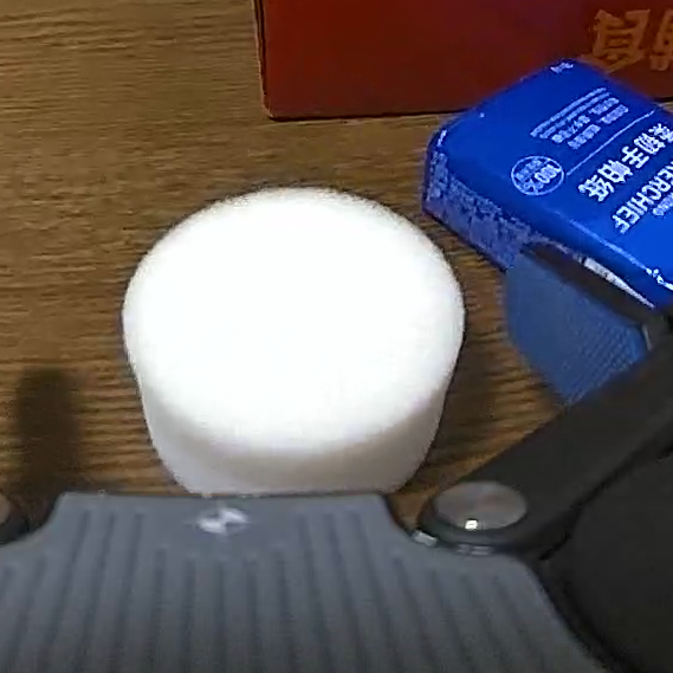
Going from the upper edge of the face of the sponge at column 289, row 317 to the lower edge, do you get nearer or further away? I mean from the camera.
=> nearer
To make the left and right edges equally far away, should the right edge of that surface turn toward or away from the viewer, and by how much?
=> 0°
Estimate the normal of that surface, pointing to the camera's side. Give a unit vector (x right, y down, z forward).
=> [0.04, -0.57, -0.82]
